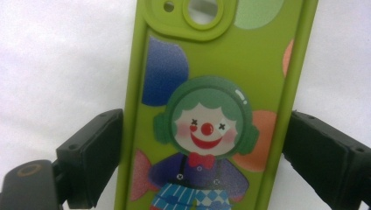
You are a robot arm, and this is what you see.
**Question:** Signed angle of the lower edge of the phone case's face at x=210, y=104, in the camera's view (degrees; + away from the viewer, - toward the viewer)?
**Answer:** 9

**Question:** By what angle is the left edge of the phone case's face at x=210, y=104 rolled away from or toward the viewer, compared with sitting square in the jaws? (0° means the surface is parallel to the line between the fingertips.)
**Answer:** 0°

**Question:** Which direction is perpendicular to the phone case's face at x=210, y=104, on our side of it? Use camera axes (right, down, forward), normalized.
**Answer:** (0.00, 0.16, -0.99)

